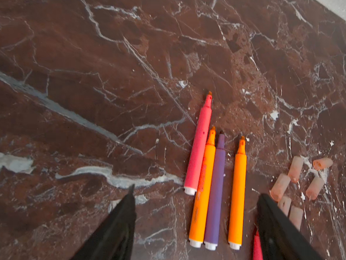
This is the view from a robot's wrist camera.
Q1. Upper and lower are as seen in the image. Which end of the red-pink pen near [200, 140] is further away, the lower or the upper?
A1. The upper end.

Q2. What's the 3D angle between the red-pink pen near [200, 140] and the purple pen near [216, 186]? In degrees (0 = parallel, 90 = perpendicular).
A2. 4°.

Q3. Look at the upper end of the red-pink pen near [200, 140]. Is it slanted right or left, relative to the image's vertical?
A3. Right.

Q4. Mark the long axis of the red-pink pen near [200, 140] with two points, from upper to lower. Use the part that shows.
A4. [210, 91] and [188, 194]

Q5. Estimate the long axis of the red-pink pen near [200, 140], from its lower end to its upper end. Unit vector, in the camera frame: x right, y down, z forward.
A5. [0.27, -0.92, 0.30]

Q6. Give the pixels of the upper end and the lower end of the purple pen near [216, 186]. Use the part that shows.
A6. [222, 133] and [210, 250]

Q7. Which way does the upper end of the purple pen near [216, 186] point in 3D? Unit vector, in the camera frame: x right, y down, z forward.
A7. [0.21, -0.93, 0.29]

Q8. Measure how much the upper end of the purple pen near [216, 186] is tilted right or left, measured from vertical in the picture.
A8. 6° right.

